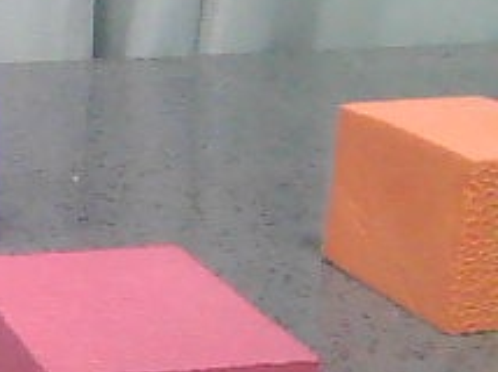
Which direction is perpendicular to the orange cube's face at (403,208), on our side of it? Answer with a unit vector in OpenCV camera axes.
x=-0.83, y=0.12, z=-0.54
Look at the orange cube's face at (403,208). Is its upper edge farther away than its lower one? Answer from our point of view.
nope
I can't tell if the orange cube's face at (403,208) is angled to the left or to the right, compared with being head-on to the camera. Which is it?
left
